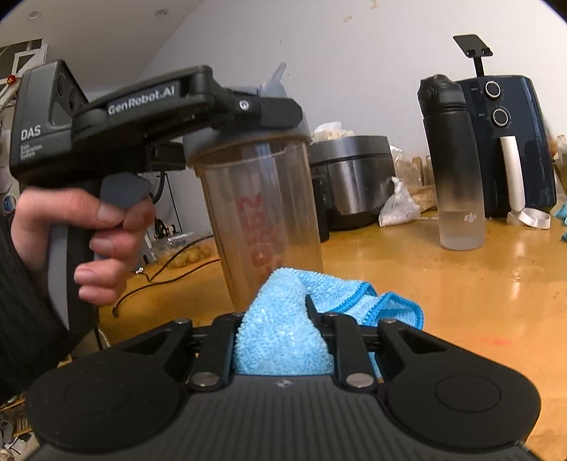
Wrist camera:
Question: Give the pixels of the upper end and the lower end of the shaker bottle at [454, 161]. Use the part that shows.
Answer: [434, 75] and [461, 250]

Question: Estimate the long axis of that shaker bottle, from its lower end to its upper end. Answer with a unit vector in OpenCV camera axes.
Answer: x=-0.21, y=-0.96, z=-0.20

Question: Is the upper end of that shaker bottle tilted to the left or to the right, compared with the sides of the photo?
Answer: to the left

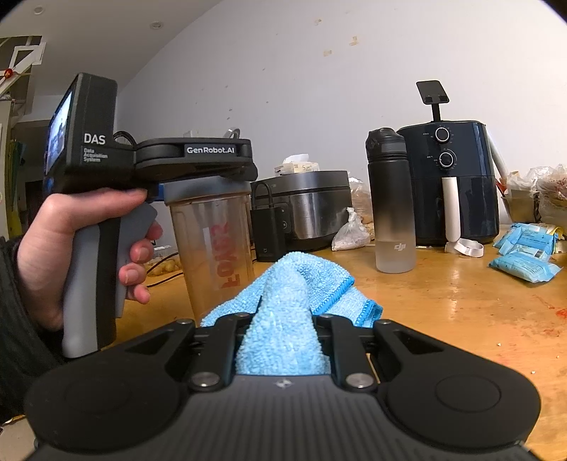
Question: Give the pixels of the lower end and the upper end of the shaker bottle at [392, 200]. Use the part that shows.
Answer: [394, 273] and [383, 127]

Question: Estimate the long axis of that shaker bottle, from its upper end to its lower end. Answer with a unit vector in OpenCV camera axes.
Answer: x=0.11, y=0.98, z=0.14

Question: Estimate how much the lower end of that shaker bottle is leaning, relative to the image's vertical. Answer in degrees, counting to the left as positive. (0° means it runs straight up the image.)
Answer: -4

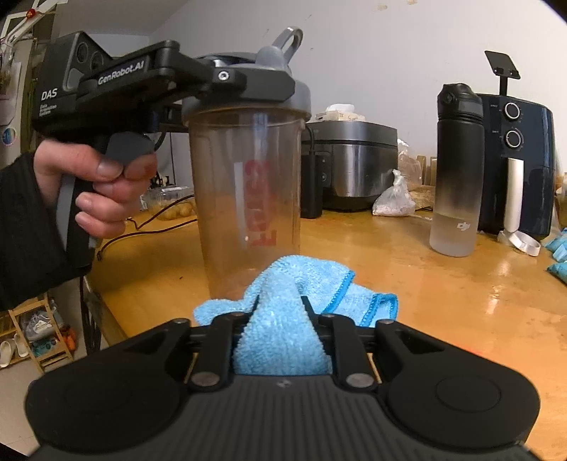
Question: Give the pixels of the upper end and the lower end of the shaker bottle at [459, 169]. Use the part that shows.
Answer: [455, 83] and [450, 255]

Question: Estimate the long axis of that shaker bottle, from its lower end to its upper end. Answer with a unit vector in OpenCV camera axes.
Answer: x=-0.05, y=-0.96, z=-0.29

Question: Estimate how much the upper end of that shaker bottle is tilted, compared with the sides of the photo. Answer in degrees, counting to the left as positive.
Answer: -2

